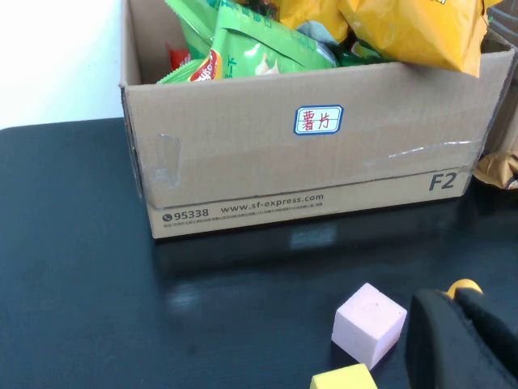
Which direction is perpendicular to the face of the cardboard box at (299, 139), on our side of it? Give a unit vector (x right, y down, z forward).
[0.24, 0.66, -0.72]
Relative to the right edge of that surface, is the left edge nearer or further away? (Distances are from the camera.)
Nearer
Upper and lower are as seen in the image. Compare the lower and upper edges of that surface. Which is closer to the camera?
Upper
